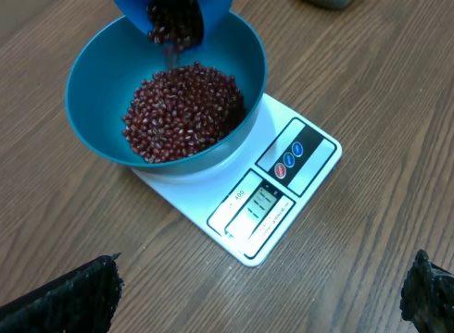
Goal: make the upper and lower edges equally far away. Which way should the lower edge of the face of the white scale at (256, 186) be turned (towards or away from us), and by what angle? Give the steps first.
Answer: Normal (right, down, forward): x=-0.11, y=-0.34, z=-0.93
Result: Turn it away from us by 16°.
